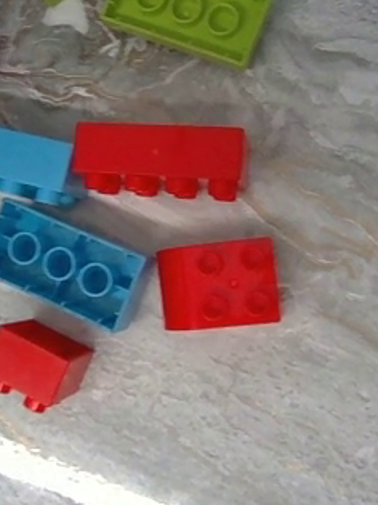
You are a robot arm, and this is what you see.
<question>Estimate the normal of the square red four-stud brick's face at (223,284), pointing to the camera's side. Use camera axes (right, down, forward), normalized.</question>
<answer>x=-0.18, y=-0.01, z=-0.98</answer>
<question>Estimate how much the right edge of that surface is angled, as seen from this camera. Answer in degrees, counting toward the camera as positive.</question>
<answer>7</answer>
